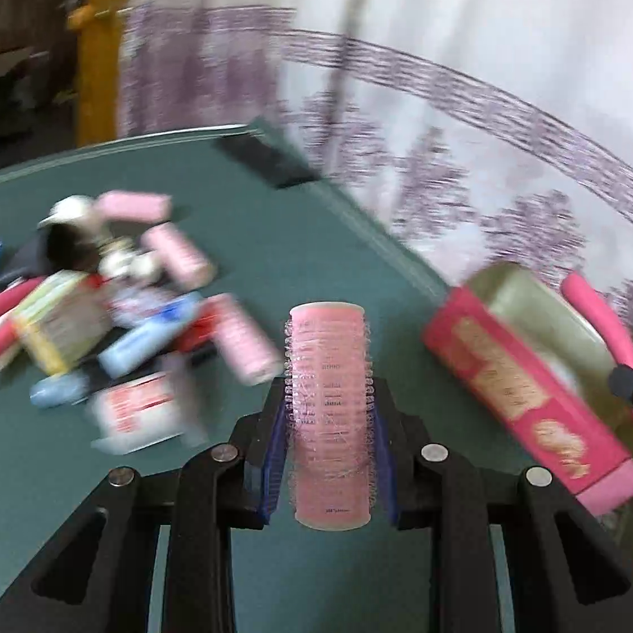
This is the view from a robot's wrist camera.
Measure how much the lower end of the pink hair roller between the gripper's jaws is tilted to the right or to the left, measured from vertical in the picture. 3° to the right
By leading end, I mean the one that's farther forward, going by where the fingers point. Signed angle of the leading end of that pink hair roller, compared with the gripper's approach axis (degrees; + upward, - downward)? 60
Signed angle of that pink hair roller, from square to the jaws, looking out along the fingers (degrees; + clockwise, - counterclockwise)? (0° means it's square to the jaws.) -3
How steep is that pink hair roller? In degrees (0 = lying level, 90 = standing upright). 30°
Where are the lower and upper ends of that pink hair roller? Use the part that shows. (337, 531) and (326, 301)
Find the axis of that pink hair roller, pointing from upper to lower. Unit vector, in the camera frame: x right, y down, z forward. [0.04, 0.98, -0.19]
